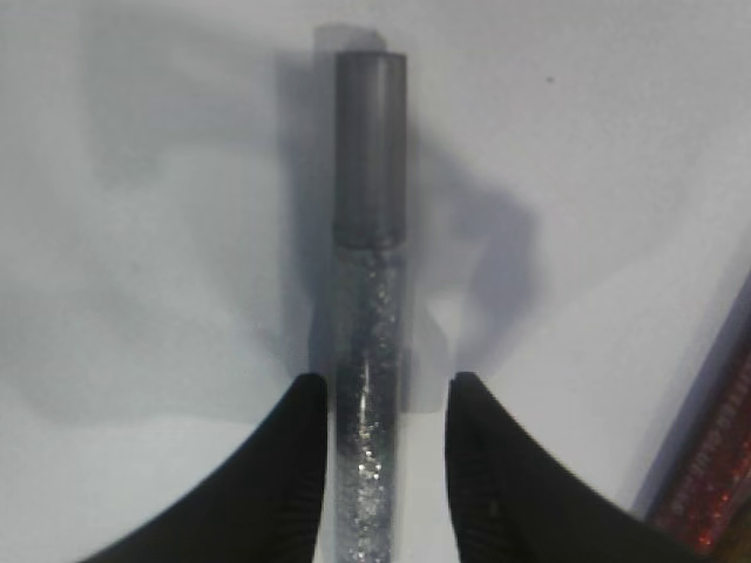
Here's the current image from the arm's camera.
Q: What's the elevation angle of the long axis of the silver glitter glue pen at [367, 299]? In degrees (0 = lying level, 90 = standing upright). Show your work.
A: Ends: upper [372, 52]; lower [362, 562]
Axis, lower to upper (right, down, forward): x=0.02, y=-0.95, z=-0.30
Up: x=0.10, y=0.41, z=-0.91
Result: 6°.
